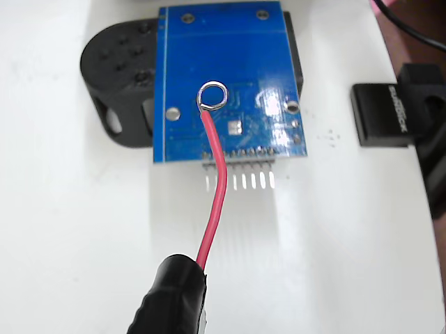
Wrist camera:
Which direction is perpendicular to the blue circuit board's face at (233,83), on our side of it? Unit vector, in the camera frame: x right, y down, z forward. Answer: [-0.02, -0.45, -0.89]
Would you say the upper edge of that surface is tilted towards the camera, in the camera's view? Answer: No
